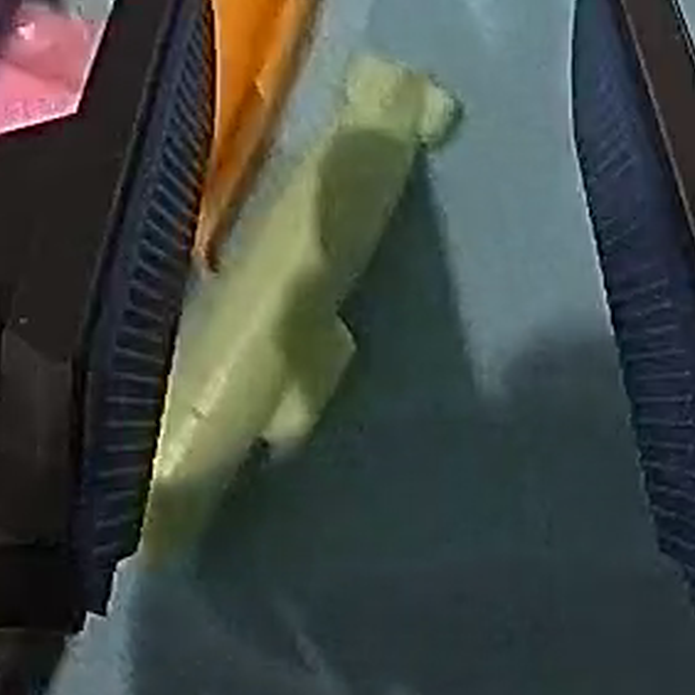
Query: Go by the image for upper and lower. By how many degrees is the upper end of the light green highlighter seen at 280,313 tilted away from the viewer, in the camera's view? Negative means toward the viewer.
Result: 3
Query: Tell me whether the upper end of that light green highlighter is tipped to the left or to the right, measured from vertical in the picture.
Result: Right
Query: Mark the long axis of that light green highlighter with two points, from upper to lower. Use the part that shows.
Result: 399,64 and 157,558
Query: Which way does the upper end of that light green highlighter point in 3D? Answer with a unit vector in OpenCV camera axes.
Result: [0.42, -0.91, 0.04]
